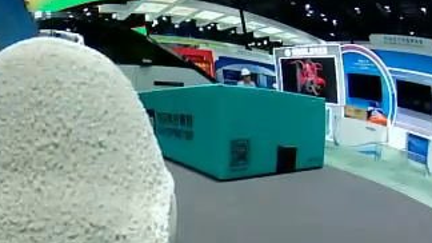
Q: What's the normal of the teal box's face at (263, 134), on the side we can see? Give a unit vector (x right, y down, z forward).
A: (0.60, 0.06, -0.80)
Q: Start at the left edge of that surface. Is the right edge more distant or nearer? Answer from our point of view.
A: More distant
